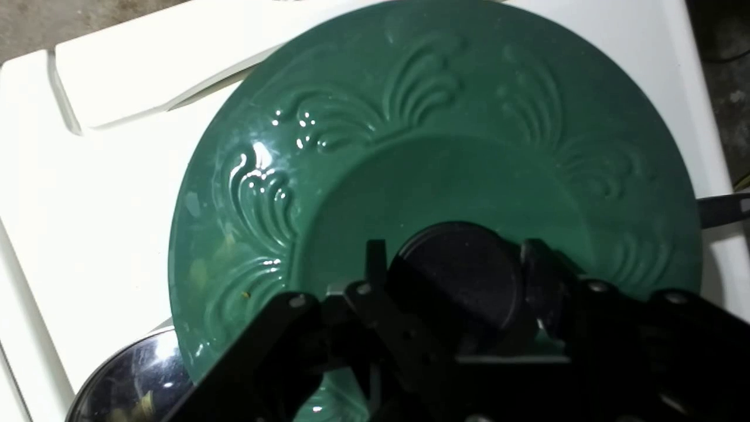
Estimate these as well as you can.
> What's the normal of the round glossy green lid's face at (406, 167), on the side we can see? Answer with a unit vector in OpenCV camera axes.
(-0.01, 0.08, -1.00)
